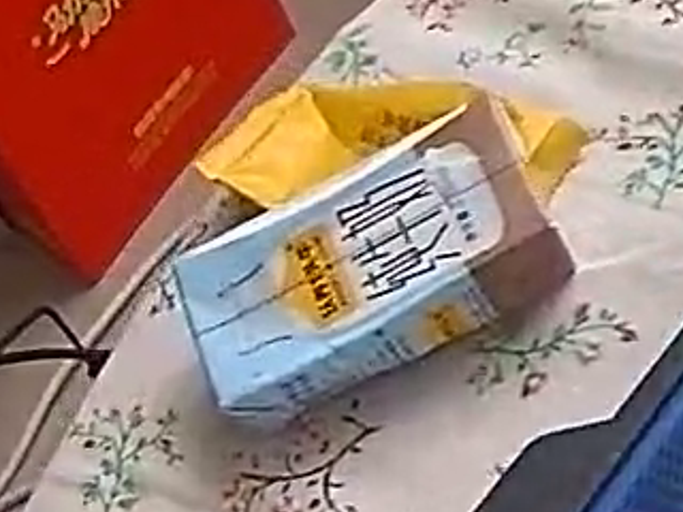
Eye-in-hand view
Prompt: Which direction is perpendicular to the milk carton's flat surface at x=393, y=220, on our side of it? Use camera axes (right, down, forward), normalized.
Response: x=-0.36, y=-0.28, z=-0.89

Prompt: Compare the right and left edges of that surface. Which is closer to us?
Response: right

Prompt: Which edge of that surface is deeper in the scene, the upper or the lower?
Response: upper

